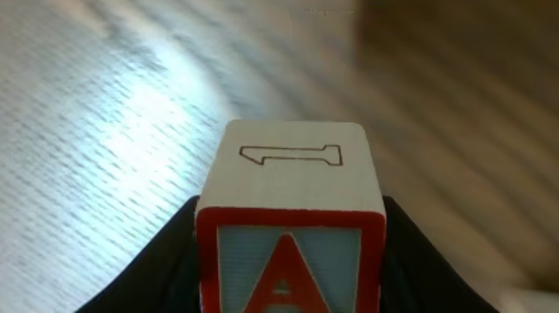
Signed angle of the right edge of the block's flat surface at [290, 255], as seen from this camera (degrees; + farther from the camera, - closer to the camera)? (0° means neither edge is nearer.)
0
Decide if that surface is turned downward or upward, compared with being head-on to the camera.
down
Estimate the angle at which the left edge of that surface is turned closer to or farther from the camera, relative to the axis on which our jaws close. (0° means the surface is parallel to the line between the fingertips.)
0 degrees
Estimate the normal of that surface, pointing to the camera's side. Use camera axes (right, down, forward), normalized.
x=-0.02, y=0.40, z=-0.92
